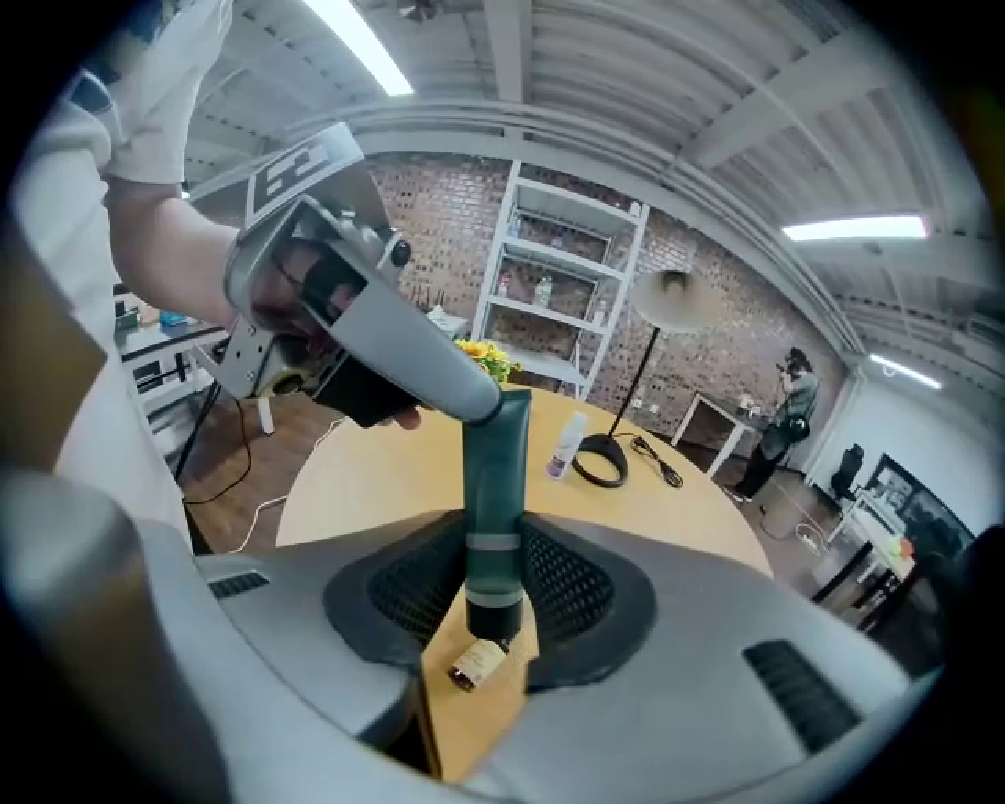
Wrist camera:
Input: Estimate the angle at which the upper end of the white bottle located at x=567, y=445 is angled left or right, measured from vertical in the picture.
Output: right by 24°
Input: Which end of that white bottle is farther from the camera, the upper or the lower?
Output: lower
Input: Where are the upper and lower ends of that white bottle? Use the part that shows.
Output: x=582, y=412 and x=552, y=478
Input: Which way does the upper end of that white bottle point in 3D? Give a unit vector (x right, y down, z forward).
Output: x=0.28, y=-0.90, z=-0.32
